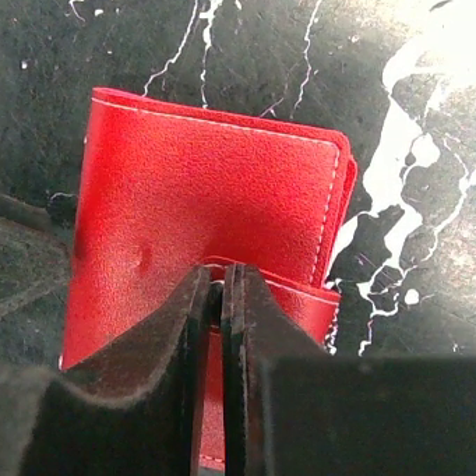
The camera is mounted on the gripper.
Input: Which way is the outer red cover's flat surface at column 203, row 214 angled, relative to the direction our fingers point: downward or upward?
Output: up
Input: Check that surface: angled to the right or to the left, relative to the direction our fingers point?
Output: left
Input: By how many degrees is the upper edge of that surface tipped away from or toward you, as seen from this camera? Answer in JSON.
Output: {"direction": "toward", "degrees": 15}
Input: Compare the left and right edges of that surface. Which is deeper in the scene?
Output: the left edge
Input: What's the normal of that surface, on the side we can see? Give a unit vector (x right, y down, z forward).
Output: x=-0.19, y=0.29, z=-0.94
